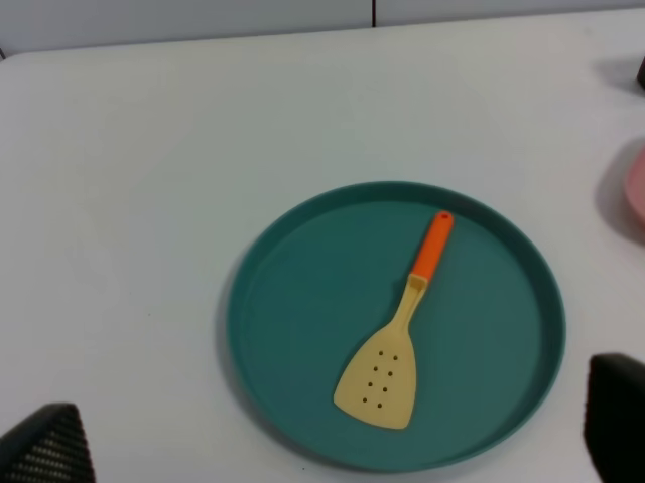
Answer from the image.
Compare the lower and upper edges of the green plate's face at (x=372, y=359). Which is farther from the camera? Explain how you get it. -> Normal (right, down, forward): (-0.05, -0.65, -0.76)
Result: the upper edge
